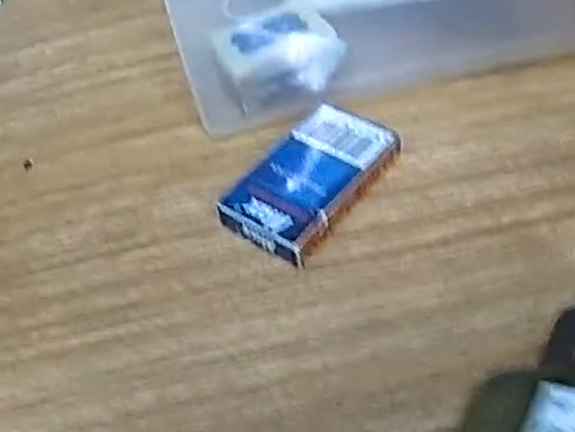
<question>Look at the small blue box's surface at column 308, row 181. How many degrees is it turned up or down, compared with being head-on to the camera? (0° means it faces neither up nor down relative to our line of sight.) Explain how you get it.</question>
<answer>Normal (right, down, forward): [-0.13, -0.66, -0.74]
Result: up by 44°</answer>
